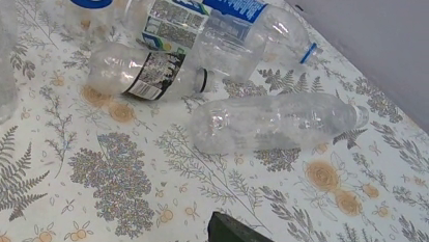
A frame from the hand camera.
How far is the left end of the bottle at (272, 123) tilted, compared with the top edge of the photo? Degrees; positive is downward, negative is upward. 6
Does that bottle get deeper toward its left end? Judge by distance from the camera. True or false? false
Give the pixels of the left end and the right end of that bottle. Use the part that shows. (189, 132) and (368, 112)
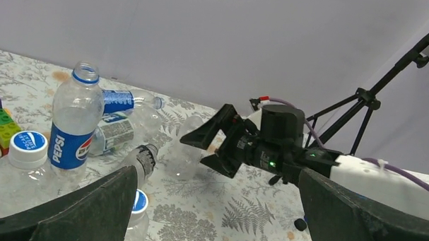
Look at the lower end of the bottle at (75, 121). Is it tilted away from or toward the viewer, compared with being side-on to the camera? away from the viewer
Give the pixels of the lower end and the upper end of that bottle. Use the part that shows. (60, 181) and (90, 63)
